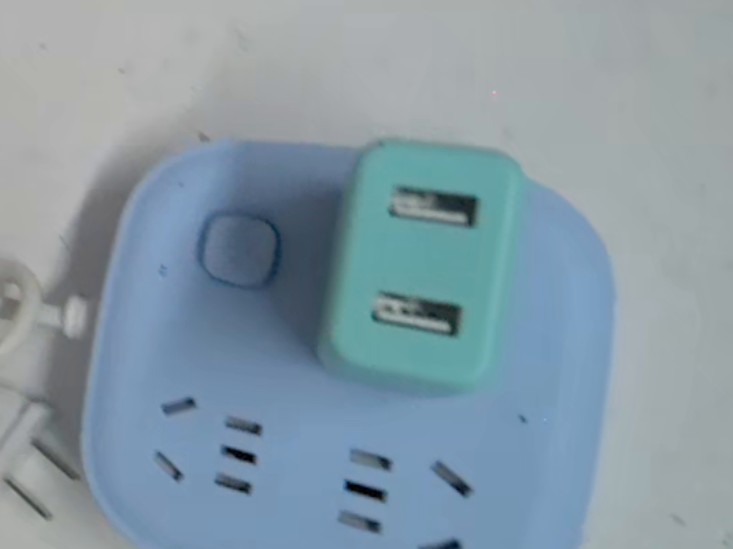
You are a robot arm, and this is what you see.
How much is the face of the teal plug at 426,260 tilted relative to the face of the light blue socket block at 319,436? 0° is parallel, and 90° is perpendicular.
4 deg
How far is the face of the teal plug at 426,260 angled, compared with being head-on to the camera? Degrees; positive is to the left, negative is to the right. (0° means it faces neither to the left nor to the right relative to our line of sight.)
-6
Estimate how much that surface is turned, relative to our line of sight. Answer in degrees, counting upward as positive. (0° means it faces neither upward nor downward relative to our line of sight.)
6
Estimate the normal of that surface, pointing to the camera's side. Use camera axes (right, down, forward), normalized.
x=0.07, y=-0.09, z=-0.99
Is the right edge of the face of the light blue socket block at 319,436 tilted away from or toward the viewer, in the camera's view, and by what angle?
3 deg toward
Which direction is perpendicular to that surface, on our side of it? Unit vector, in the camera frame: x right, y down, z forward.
x=-0.01, y=-0.11, z=-0.99
